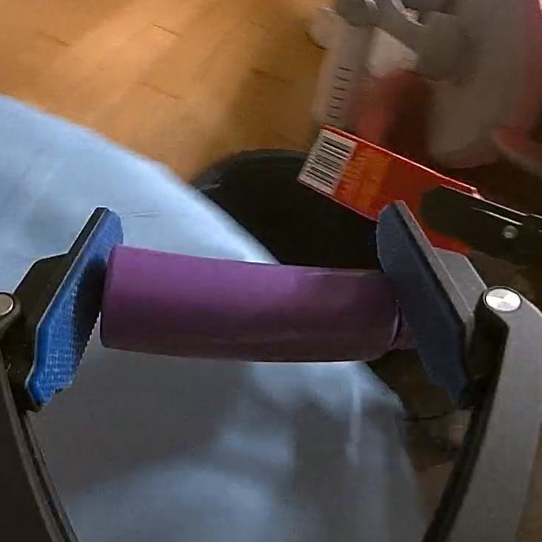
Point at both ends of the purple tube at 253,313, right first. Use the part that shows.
404,318 and 103,293
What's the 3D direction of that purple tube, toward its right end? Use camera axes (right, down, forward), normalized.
[0.98, 0.09, 0.16]
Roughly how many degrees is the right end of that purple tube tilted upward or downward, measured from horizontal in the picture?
down by 5 degrees
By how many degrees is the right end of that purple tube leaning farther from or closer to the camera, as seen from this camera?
farther by 9 degrees
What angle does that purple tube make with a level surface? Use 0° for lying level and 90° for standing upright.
8 degrees
